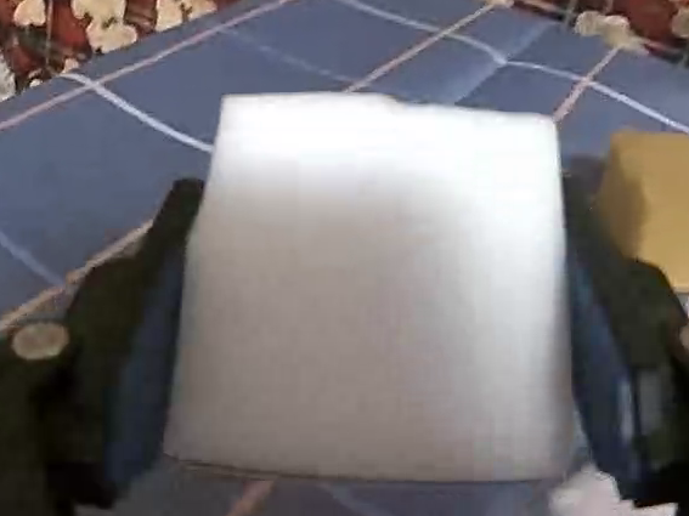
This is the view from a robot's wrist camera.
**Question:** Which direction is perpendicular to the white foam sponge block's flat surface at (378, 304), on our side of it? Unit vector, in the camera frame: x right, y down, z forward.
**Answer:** x=0.02, y=-0.27, z=-0.96

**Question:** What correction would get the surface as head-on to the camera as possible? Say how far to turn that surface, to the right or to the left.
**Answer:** Turn it left by 4°

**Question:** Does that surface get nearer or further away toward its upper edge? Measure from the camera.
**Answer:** Further away

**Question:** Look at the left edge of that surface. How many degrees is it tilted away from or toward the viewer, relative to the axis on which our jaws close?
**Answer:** Toward by 3°

